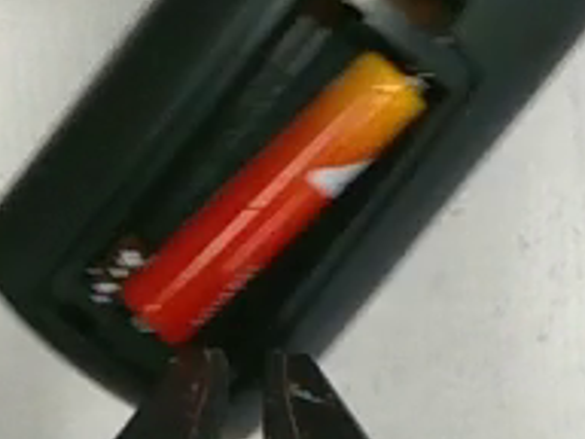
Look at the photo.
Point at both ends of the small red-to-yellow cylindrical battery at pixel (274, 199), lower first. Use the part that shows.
(147, 328) and (402, 70)

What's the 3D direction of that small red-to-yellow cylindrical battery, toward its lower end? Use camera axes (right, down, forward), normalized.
(-0.70, 0.71, 0.09)

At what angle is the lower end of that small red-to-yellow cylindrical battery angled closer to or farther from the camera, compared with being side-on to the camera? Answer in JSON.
{"direction": "farther", "degrees": 5}

